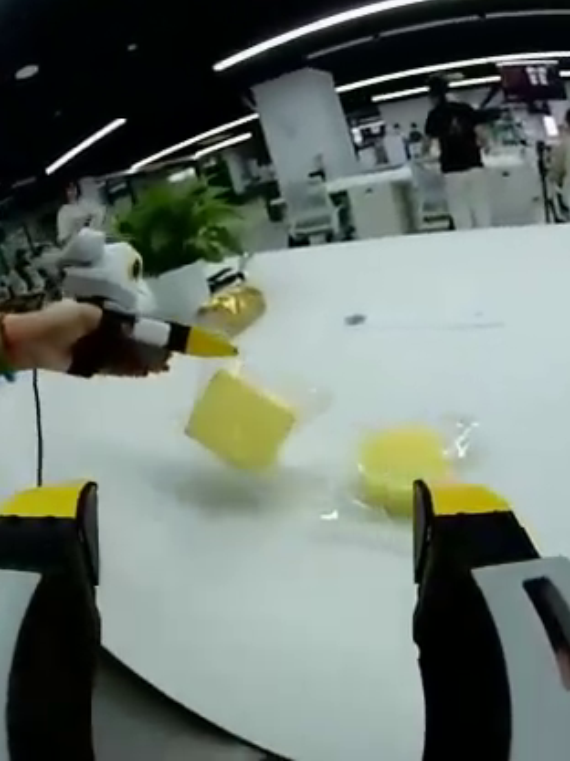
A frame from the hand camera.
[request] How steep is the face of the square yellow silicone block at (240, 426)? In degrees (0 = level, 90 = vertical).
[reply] 65°.
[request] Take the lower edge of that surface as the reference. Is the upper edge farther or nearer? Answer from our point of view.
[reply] Nearer.
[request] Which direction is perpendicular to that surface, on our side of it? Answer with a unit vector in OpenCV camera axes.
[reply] x=0.01, y=0.09, z=-1.00
